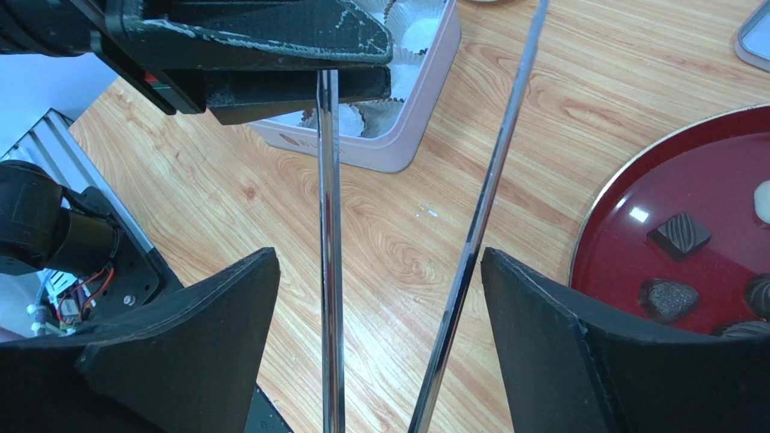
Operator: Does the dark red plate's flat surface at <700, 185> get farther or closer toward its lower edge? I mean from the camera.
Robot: closer
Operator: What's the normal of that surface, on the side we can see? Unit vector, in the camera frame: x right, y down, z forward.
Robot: [-0.28, -0.33, -0.90]
